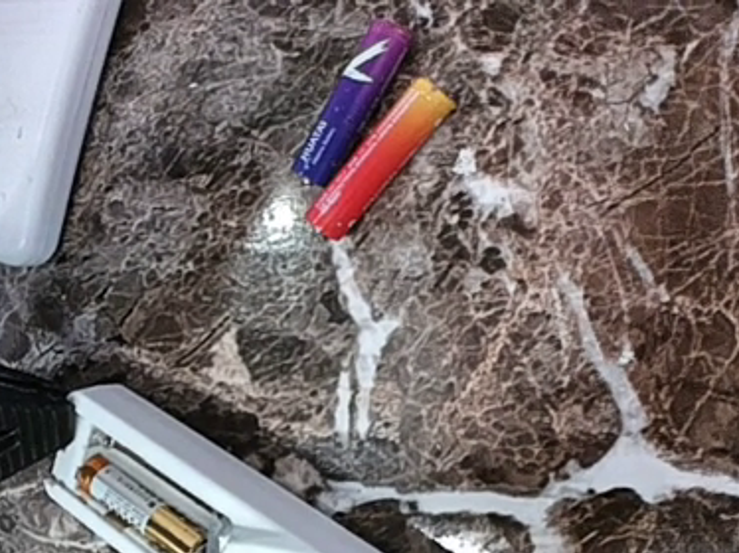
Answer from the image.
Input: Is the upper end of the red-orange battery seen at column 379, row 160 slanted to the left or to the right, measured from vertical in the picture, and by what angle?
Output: right by 39 deg
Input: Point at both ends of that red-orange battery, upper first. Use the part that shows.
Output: column 438, row 88 and column 320, row 232
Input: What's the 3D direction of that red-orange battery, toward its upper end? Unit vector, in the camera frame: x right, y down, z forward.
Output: [0.64, -0.75, -0.19]
